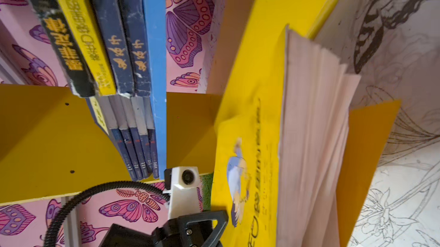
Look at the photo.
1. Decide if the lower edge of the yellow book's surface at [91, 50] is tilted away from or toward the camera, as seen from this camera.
away
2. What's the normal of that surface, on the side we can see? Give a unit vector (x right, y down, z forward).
(0.13, 0.86, -0.49)
